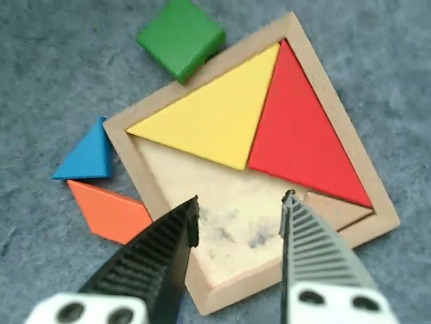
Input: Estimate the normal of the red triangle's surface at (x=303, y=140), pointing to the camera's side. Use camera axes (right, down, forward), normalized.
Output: (-0.09, 0.05, -0.99)
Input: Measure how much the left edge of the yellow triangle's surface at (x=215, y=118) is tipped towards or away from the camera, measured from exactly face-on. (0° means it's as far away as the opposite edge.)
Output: Away by 7 deg.
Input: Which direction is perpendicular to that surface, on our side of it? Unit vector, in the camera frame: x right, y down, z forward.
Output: (-0.11, 0.05, -0.99)
